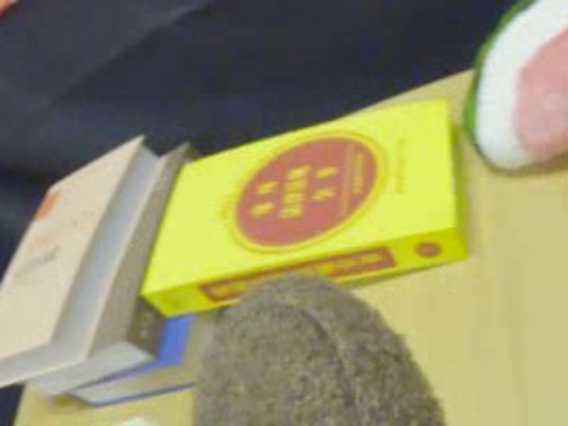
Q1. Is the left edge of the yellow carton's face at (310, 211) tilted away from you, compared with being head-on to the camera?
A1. Yes.

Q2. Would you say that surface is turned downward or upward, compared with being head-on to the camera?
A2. Up.

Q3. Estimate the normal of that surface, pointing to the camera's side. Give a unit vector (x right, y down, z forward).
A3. (-0.43, -0.65, -0.63)

